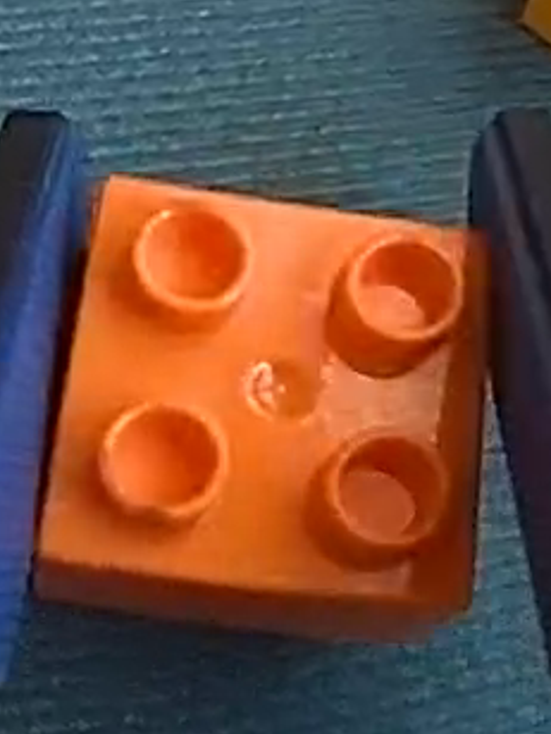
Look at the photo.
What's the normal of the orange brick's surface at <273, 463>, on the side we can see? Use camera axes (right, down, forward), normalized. [0.10, -0.22, -0.97]
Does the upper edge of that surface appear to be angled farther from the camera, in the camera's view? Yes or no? Yes.
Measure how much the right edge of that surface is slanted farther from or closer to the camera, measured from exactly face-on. 6 degrees farther from the camera.
